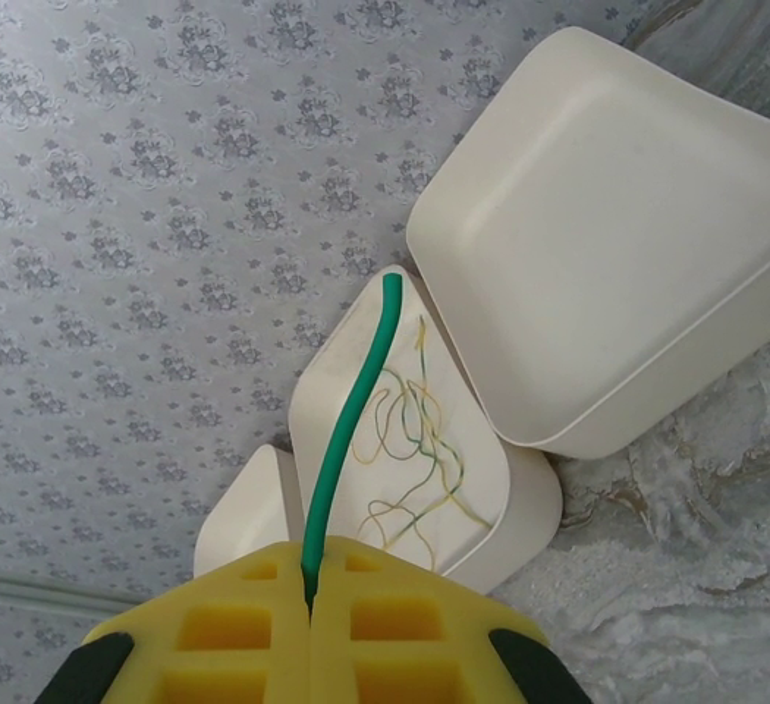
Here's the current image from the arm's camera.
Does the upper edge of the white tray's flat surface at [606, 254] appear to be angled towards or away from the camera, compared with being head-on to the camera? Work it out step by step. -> Normal (right, down, forward): x=-0.77, y=-0.33, z=-0.54
Result: away
